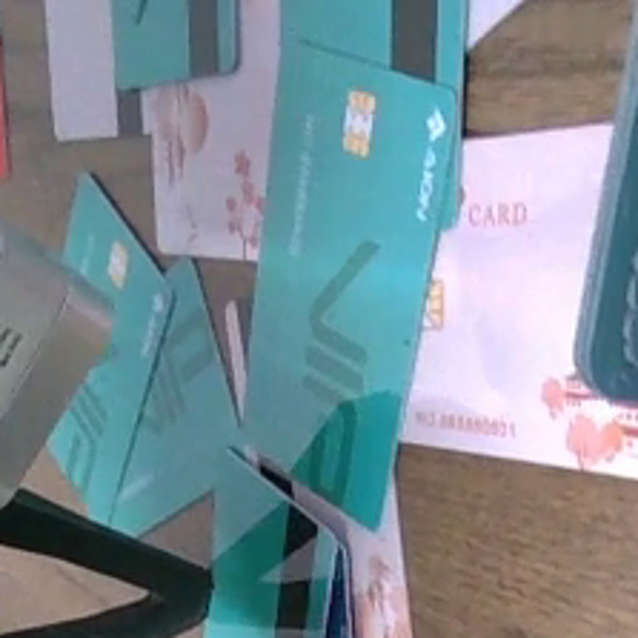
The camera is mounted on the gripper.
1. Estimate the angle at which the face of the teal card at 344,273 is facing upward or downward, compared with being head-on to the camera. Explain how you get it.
Normal (right, down, forward): [-0.80, 0.04, -0.60]
Result: down by 1 degree
